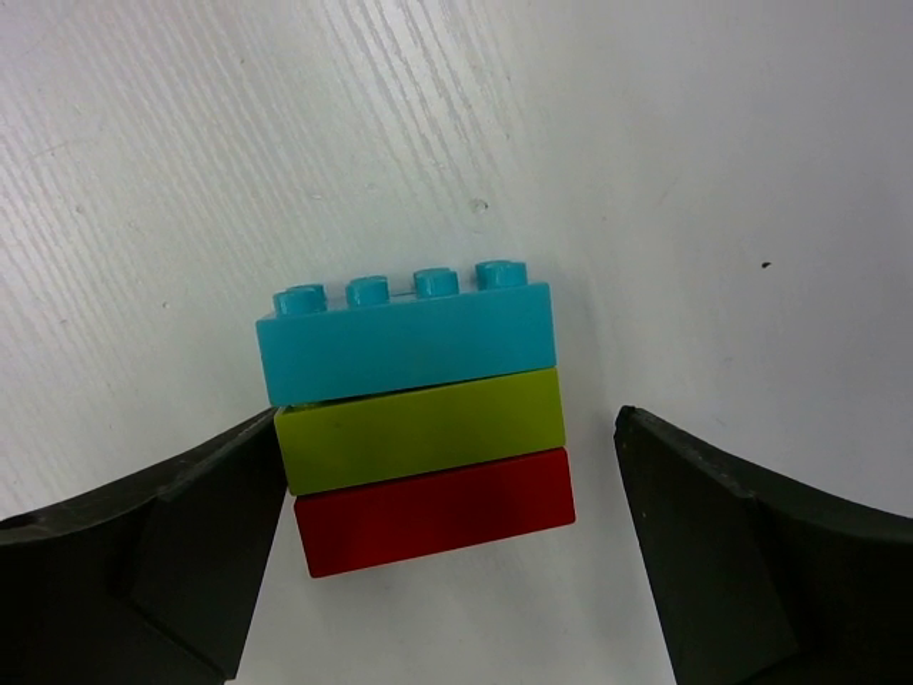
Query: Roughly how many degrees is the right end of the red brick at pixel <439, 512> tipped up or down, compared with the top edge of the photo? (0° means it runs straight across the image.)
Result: 13 degrees up
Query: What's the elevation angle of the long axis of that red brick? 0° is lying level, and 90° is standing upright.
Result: 0 degrees
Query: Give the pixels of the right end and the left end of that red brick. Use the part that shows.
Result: <573, 480> and <299, 545>
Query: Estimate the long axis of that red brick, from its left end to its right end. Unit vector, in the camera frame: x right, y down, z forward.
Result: (0.97, -0.21, 0.09)
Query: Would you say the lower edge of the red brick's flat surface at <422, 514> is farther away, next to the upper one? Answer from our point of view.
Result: Yes
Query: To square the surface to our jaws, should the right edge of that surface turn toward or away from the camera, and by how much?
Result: Turn it 8 degrees toward the camera
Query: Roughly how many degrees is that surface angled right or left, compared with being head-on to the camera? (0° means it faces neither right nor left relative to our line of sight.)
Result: 4 degrees right
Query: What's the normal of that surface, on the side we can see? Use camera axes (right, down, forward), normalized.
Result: (0.12, 0.17, -0.98)
